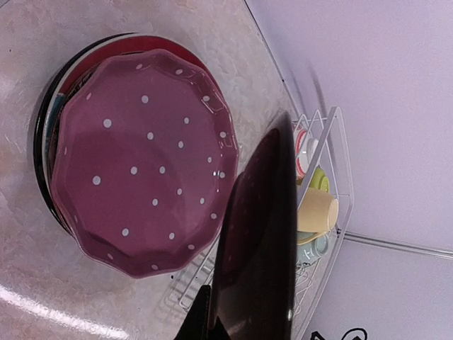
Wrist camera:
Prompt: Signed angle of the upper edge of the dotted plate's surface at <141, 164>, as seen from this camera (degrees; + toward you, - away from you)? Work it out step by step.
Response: Normal (right, down, forward): x=0.77, y=0.08, z=-0.63
Result: 4

